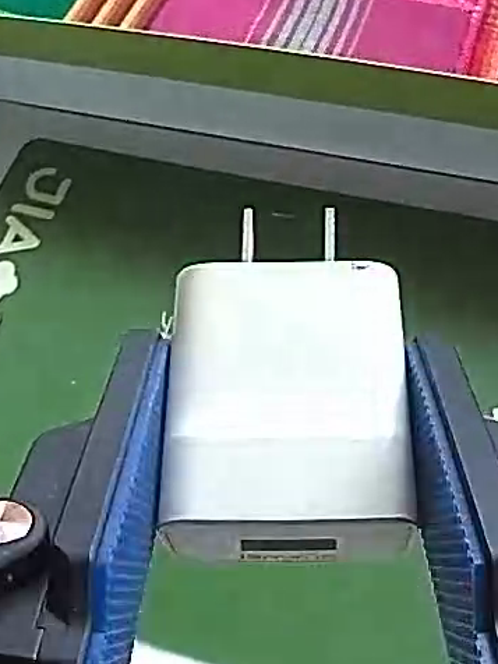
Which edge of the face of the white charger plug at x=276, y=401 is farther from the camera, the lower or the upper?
Upper
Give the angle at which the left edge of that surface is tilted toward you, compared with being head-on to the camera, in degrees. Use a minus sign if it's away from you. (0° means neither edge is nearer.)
-2
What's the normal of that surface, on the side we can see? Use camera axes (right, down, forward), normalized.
x=-0.06, y=-0.45, z=-0.89
